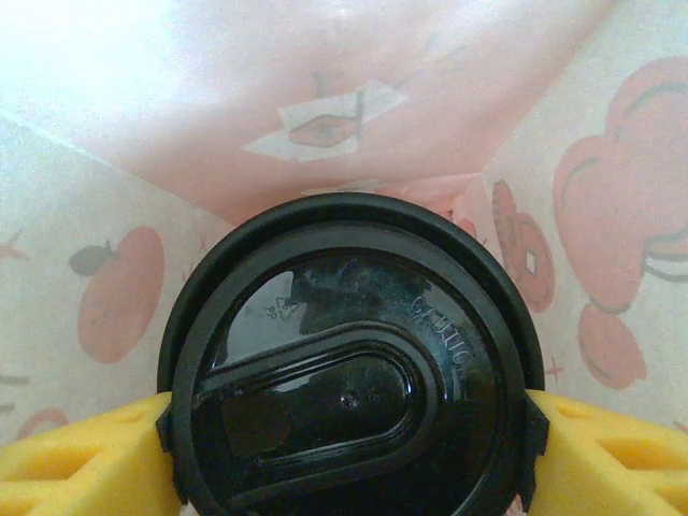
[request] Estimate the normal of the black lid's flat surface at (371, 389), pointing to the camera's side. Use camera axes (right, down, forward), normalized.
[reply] (0.01, -0.05, -1.00)
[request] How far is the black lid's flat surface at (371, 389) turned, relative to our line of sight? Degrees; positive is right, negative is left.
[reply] 4
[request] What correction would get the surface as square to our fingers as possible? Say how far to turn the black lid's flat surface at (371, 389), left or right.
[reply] turn it 2° left
